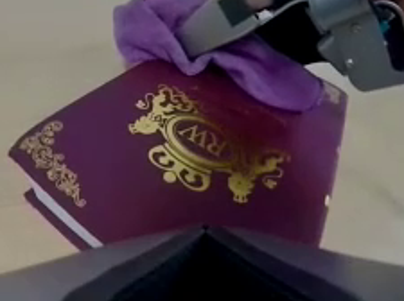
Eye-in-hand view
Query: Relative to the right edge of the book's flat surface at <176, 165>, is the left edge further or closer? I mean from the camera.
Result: Closer.
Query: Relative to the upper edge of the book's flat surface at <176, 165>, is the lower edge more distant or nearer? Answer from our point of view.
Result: Nearer.
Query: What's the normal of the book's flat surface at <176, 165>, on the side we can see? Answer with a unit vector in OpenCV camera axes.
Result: x=0.24, y=-0.60, z=-0.76
